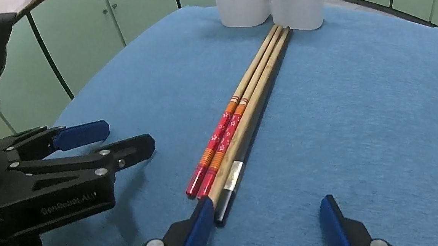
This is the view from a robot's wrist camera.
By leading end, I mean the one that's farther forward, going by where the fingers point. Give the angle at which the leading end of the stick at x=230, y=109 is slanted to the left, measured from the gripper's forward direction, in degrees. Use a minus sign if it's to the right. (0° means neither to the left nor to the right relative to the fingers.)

-18

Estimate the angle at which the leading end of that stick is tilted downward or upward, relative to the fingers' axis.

Up by 38 deg

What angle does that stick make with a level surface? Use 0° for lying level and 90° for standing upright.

0 deg

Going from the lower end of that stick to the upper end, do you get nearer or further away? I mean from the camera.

Further away

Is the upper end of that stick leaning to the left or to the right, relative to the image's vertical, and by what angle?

Right by 27 deg

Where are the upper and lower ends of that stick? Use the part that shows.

x=277, y=24 and x=189, y=197

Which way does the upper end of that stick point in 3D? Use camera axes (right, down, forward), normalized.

x=0.37, y=-0.72, z=0.59

